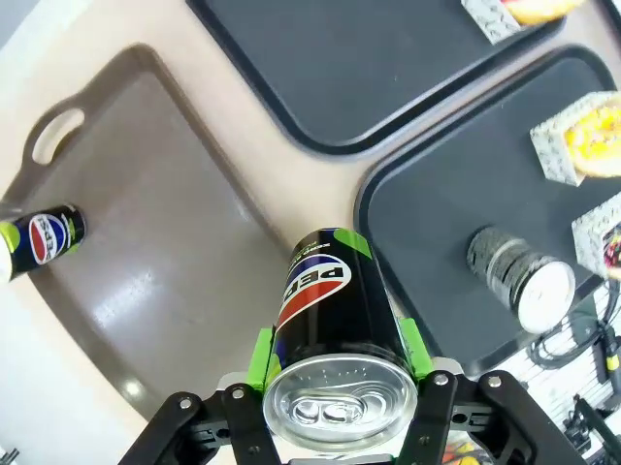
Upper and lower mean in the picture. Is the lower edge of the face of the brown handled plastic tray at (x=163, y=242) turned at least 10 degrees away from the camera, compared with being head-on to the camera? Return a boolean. True
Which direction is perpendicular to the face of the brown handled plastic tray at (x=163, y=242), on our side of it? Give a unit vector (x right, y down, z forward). [-0.03, 0.26, -0.96]
